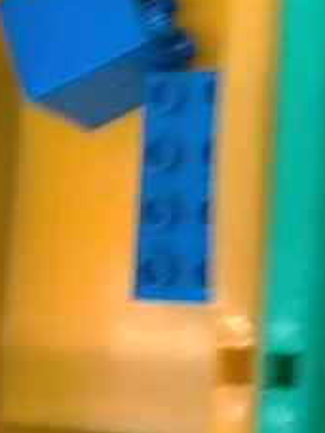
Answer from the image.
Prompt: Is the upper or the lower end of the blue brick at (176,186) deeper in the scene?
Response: Upper

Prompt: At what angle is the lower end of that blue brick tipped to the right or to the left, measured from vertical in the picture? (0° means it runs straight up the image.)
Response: 3 degrees left

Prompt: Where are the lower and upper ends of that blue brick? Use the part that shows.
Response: (170,300) and (182,68)

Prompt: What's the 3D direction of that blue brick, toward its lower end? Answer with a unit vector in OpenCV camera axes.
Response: (-0.06, 0.99, -0.15)

